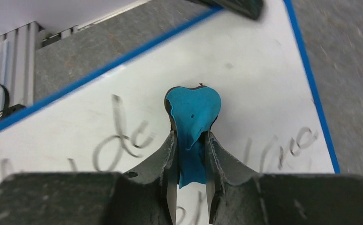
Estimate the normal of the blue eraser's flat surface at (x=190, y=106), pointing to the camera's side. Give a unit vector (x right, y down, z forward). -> (0.07, -0.03, -1.00)
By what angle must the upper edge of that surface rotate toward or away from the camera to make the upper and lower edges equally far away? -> Turn it 3° toward the camera
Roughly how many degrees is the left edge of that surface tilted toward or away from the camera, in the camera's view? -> 6° toward the camera
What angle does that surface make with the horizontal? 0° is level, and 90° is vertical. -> 27°
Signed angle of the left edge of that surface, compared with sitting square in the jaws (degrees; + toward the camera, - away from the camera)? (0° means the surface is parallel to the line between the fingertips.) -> 8
